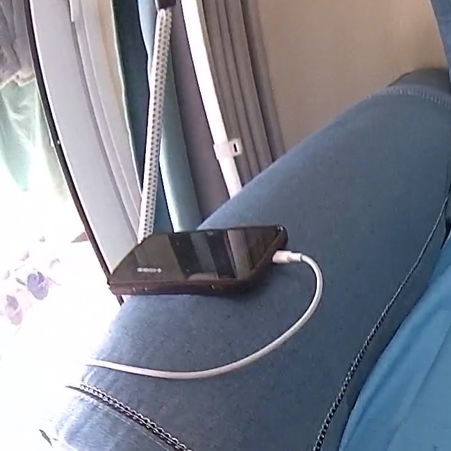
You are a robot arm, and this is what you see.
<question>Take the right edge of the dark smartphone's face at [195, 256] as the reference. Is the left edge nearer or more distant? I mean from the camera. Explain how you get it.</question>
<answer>Normal (right, down, forward): [-0.30, -0.85, -0.43]
Result: More distant</answer>
